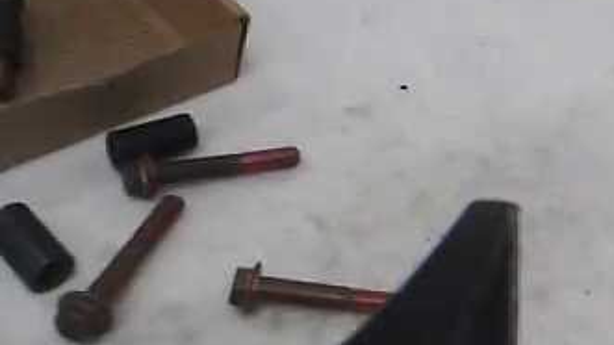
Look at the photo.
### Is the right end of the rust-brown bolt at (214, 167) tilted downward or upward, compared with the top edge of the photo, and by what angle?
8 degrees upward.

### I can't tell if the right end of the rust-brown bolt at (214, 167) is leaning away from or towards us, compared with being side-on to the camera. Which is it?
Away from us.

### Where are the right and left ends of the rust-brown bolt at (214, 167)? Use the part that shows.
(299, 155) and (122, 179)

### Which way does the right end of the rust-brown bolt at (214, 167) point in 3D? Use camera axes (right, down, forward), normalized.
[0.93, -0.12, 0.36]

